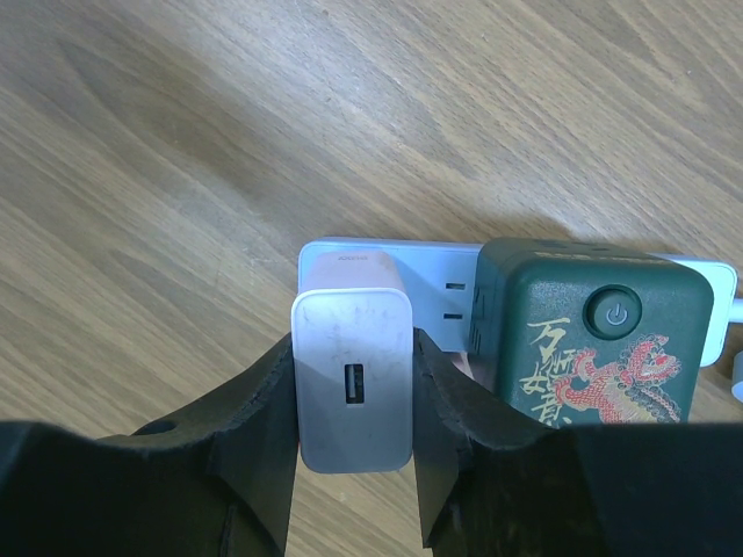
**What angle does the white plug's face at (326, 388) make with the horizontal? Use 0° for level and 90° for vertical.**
7 degrees

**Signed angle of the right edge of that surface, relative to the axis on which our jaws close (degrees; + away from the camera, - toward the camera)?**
2

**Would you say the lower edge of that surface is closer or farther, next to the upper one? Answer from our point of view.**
Farther

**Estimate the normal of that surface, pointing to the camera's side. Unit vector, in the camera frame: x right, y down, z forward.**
(0.03, 0.16, -0.99)

